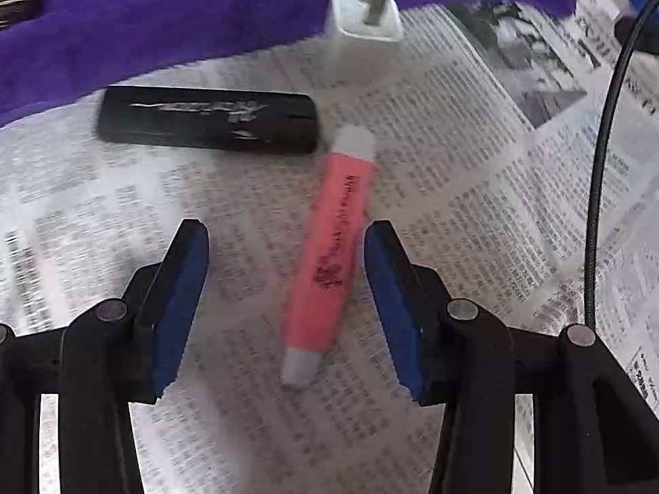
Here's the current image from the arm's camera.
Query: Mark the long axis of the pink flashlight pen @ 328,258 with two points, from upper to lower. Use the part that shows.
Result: 356,126 and 295,387
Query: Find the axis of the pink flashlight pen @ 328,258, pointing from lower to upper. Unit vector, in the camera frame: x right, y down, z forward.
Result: (0.21, -0.94, 0.27)
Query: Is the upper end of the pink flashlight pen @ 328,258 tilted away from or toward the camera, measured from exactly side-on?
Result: away from the camera
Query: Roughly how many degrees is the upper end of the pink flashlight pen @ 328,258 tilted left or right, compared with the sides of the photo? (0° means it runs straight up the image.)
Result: 13° right
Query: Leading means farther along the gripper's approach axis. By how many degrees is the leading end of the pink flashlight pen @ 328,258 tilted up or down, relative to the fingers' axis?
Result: 44° up
